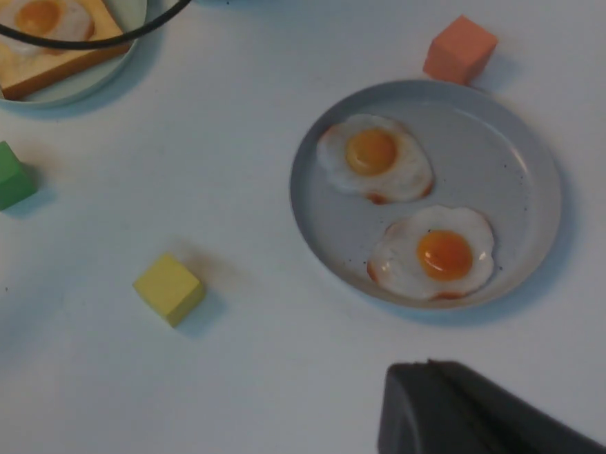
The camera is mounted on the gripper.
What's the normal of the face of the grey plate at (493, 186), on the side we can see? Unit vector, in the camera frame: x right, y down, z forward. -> [0.12, -0.42, -0.90]
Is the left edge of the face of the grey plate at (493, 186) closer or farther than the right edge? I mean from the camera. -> Closer
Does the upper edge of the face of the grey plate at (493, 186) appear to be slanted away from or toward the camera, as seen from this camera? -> Away
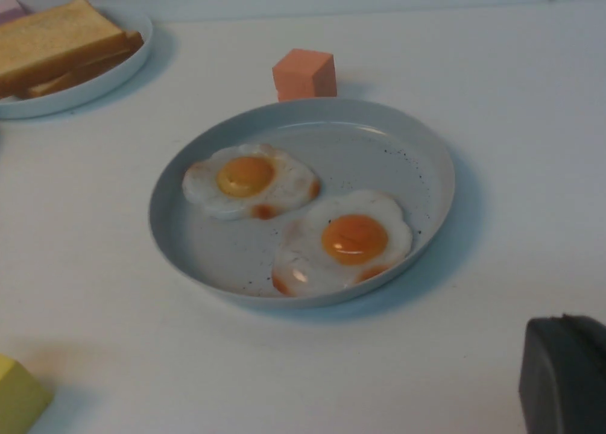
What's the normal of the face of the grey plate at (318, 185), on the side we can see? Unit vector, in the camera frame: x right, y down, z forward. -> [-0.09, -0.74, -0.66]
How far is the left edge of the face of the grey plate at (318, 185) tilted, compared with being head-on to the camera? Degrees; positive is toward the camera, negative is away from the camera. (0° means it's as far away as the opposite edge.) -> -6
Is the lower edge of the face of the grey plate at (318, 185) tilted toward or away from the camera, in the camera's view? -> Toward
